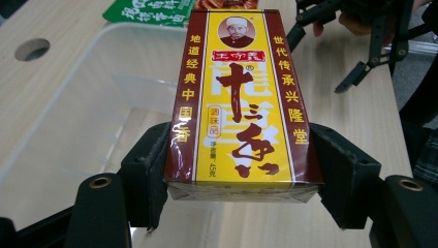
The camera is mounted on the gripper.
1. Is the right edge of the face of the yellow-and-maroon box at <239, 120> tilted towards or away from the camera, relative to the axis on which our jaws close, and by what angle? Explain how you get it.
Normal (right, down, forward): [0.00, -0.53, -0.85]
Line between the fingertips: [1.00, 0.00, 0.00]
Result: 0 degrees
